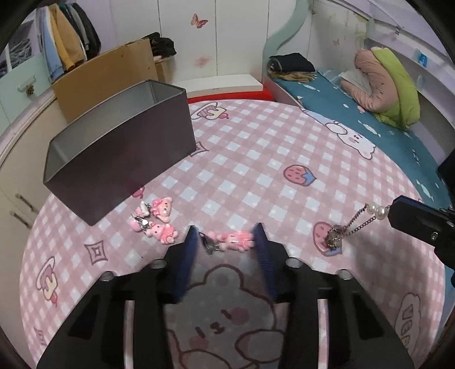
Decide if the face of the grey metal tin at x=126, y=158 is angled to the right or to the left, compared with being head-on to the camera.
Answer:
to the right
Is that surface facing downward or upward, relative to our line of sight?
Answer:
downward
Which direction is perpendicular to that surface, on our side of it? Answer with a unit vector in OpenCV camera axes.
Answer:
(0.70, 0.55, -0.46)
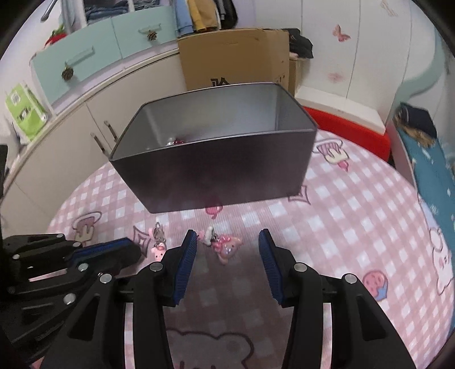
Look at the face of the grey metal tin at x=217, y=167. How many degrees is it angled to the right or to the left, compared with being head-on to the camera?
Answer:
3° to the right
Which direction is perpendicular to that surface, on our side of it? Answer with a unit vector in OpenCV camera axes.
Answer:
(0.08, 0.76, -0.64)
